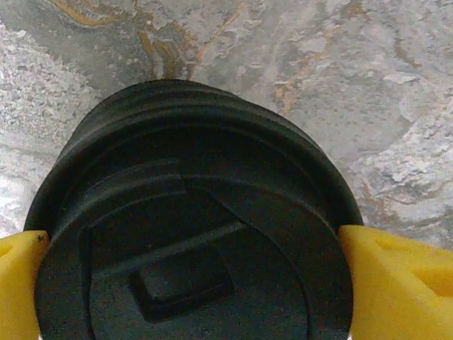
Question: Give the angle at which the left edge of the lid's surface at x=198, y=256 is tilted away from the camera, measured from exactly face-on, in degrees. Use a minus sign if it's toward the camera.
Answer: -4

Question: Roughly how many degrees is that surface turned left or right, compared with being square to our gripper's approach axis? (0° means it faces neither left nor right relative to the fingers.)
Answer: Right by 1 degree.

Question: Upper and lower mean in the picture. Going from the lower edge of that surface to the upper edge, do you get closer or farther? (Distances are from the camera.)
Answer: Closer.

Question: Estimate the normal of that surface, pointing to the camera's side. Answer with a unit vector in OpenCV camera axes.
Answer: (0.12, 0.44, -0.89)

